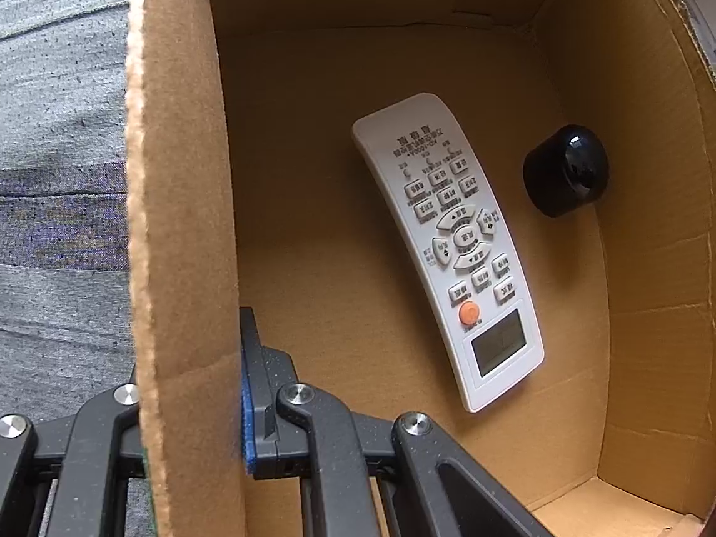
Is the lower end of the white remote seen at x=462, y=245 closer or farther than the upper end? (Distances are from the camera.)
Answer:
farther
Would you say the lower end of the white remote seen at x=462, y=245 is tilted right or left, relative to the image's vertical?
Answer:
right
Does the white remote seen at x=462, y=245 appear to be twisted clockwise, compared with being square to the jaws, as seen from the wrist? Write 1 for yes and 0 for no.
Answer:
0
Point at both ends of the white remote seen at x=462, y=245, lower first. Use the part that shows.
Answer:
x=507, y=399 and x=392, y=100
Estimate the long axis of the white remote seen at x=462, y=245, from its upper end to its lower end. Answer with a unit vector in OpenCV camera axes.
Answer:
x=0.40, y=0.91, z=0.09
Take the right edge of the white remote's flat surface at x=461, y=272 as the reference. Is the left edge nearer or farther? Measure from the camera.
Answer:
nearer
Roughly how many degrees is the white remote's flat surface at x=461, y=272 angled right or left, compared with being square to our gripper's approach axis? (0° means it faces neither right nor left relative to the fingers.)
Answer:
left by 11°
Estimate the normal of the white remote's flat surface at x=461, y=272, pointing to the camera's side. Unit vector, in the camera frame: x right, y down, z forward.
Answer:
x=0.23, y=0.00, z=-0.97
